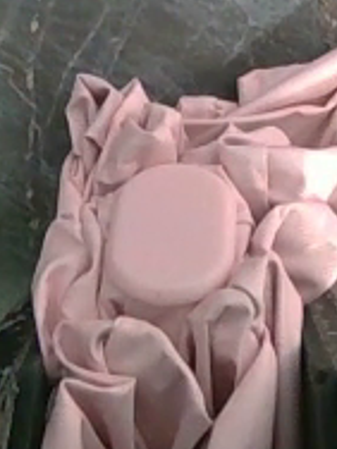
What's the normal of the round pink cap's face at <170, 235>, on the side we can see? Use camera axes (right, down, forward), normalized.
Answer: (-0.01, -0.47, -0.88)
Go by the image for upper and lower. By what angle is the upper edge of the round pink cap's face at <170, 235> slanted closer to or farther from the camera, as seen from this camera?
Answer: Farther by 27 degrees.
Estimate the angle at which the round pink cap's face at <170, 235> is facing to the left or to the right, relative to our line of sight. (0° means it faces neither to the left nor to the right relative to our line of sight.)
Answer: Left by 1 degree.
